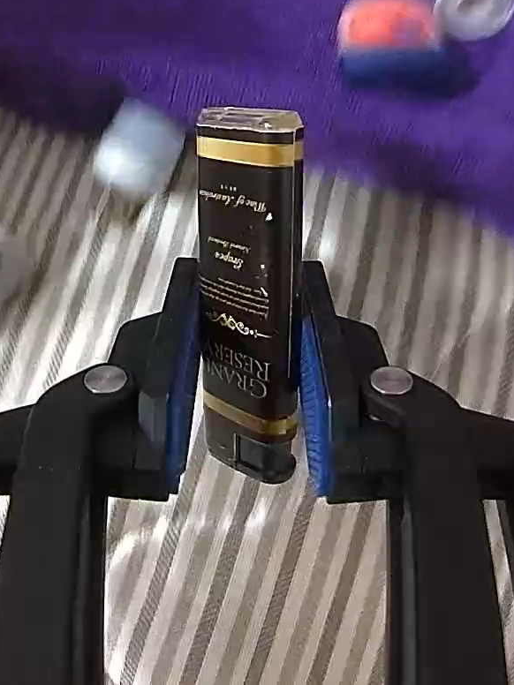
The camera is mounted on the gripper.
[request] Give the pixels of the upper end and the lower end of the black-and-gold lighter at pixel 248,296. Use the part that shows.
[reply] 249,107 and 248,483
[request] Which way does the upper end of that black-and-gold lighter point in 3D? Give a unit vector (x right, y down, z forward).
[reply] [0.01, -0.90, -0.43]
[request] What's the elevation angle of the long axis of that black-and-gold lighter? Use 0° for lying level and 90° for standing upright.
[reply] 34 deg.
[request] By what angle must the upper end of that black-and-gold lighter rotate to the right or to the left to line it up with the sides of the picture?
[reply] 0 deg.
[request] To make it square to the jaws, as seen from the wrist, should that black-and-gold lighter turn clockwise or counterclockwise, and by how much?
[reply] 0 deg.
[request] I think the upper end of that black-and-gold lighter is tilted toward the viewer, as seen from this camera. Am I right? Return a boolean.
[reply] True
